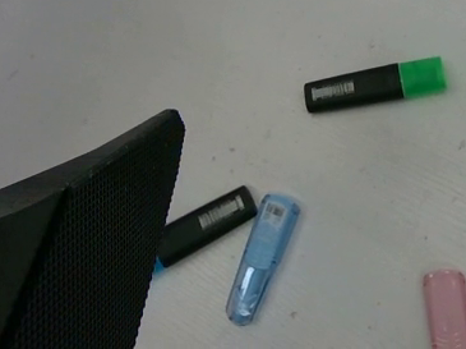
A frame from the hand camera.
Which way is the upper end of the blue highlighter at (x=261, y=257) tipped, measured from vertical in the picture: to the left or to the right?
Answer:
Right.
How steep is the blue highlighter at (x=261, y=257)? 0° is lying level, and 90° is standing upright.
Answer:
2 degrees.
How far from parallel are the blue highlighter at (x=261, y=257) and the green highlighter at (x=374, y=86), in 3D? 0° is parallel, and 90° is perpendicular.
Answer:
62 degrees.
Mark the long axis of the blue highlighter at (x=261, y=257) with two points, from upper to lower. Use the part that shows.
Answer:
(x=285, y=195) and (x=235, y=324)
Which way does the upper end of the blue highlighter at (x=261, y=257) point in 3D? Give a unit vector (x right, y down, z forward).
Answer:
(0.38, -0.93, 0.00)
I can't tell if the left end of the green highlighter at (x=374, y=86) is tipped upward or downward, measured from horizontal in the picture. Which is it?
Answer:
Down.
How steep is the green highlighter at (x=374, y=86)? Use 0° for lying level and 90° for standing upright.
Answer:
2 degrees.
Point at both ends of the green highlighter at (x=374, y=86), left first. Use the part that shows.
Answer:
(x=305, y=99) and (x=443, y=73)
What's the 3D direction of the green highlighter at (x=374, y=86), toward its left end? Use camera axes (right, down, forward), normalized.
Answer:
(-0.92, 0.13, 0.37)
